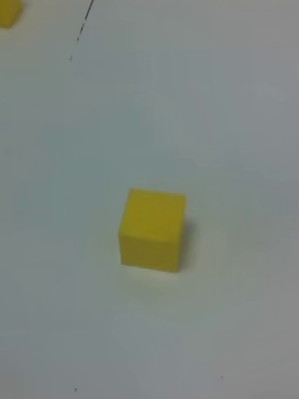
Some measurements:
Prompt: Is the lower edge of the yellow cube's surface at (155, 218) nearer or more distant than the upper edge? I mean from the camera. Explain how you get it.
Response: Normal (right, down, forward): (0.00, -0.58, -0.81)
Result: nearer

